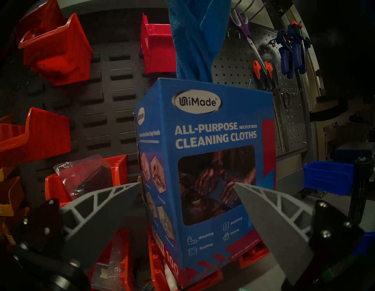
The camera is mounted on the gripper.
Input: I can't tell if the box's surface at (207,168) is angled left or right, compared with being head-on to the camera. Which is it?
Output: right
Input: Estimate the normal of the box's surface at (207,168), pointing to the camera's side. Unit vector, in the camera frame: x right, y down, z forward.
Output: [0.40, 0.05, -0.92]
